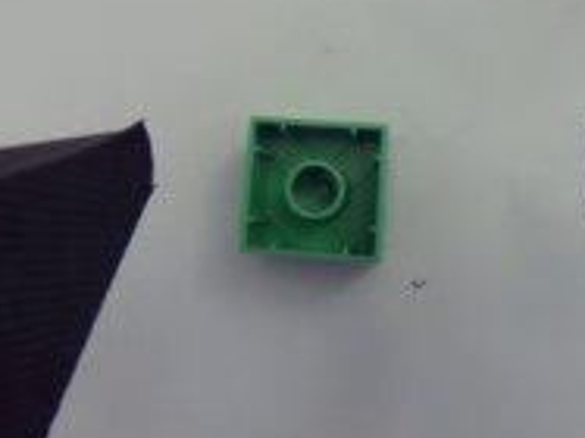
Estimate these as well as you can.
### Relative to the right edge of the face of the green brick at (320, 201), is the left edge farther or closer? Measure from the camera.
farther

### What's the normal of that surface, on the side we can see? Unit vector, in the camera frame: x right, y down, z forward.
[-0.19, 0.02, -0.98]

